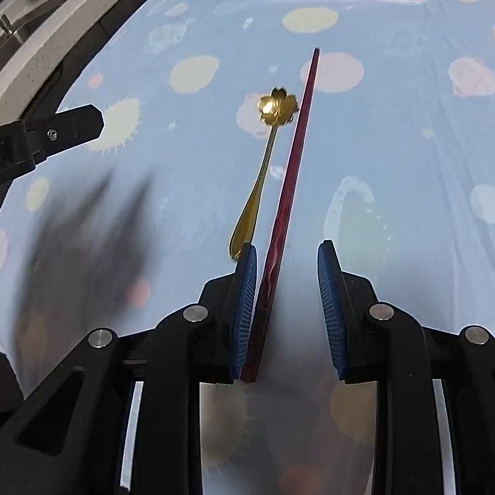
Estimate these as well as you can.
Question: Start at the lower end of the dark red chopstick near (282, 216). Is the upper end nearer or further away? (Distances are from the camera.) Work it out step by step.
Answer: Ends: upper (317, 48); lower (247, 382)
Axis, lower to upper (right, down, forward): x=0.23, y=-0.94, z=0.26
Result: further away

